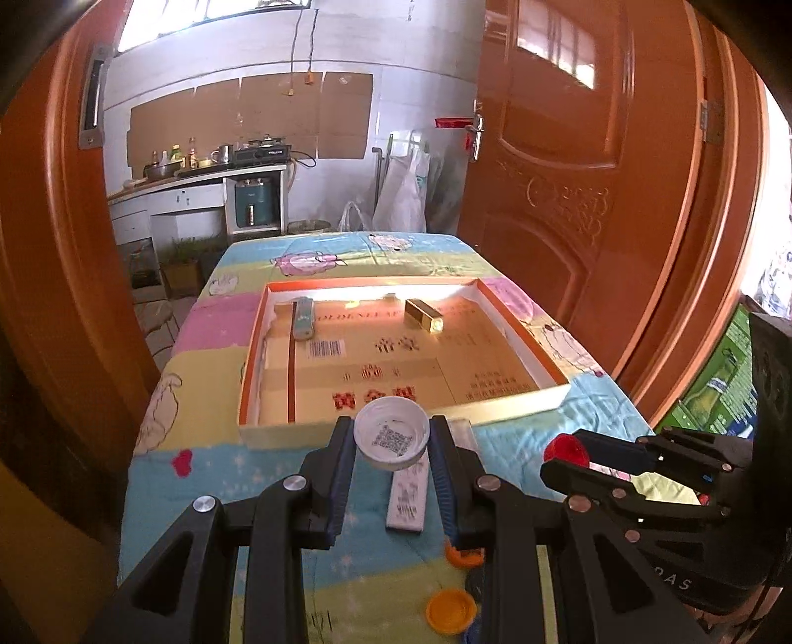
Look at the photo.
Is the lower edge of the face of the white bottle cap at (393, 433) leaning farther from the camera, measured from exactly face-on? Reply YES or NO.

NO

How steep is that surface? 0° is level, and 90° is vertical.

20 degrees

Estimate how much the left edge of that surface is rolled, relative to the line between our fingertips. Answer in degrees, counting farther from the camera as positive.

-3

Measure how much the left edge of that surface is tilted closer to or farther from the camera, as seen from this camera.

closer by 4 degrees

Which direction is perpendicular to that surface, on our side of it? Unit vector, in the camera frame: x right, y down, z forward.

x=0.07, y=-0.58, z=-0.81

